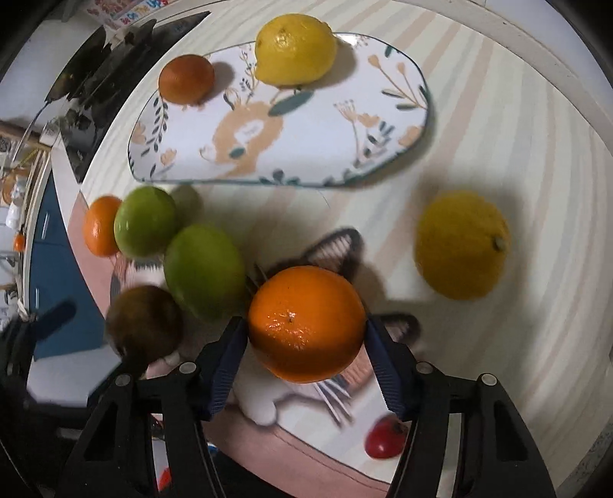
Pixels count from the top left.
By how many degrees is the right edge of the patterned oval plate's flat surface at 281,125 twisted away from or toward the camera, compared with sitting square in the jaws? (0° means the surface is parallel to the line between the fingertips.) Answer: Toward the camera by 14°
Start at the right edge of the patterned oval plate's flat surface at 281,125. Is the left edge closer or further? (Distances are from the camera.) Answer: Further
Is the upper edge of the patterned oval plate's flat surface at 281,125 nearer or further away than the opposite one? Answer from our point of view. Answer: Further away
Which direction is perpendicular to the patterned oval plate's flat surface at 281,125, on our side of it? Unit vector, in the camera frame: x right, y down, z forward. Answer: [-0.23, -0.12, -0.97]
